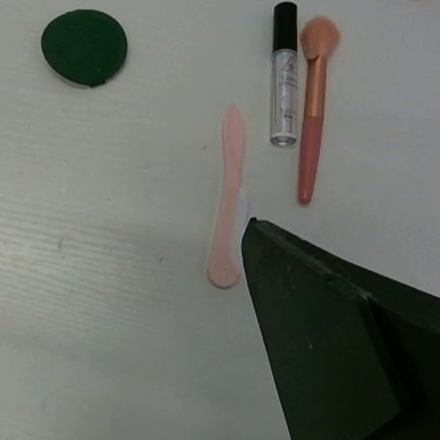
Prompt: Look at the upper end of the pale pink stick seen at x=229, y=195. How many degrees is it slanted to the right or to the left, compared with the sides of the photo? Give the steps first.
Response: Ends: upper x=238, y=104; lower x=219, y=288
Result: 6° right.

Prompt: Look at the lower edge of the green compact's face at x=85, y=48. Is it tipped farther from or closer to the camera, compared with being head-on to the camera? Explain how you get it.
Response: Normal (right, down, forward): (0.24, -0.21, -0.95)
Result: Closer.

